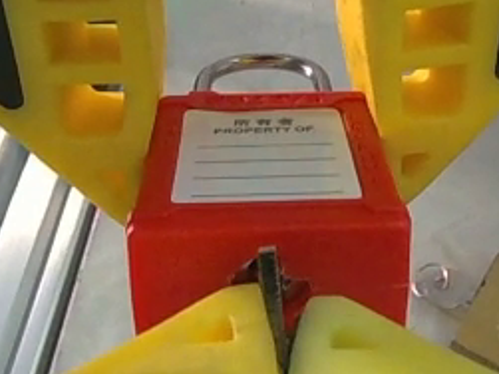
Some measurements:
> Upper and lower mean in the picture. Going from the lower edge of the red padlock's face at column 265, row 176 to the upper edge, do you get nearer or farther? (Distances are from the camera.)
Farther.
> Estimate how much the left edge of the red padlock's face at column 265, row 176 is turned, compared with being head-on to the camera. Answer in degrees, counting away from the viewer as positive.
4
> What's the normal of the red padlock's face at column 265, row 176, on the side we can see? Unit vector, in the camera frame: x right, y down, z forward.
x=-0.04, y=-0.85, z=-0.52
